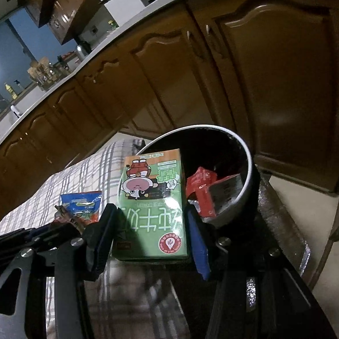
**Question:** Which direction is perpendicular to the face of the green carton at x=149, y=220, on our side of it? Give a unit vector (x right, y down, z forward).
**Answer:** [-0.19, -0.52, -0.83]

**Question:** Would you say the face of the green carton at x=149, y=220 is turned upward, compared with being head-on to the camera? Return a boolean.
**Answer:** True

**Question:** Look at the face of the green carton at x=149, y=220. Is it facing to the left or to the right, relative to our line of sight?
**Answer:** Left

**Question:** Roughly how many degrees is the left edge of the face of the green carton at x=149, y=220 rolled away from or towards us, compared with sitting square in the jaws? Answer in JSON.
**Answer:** {"direction": "away", "degrees": 16}

